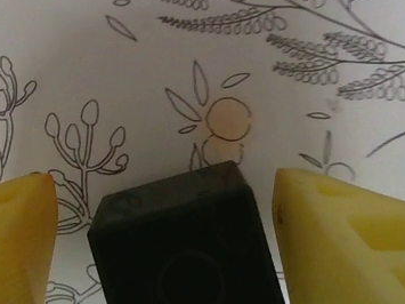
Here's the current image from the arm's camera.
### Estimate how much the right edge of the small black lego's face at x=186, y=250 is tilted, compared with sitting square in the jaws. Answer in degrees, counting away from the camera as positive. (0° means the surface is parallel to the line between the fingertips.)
-1

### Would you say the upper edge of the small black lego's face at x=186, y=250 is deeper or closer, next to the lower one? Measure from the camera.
closer

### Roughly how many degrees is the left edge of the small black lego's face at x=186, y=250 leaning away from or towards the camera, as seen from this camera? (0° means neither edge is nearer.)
towards the camera by 2°

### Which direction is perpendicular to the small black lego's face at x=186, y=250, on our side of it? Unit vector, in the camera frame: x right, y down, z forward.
[0.08, 0.26, -0.96]

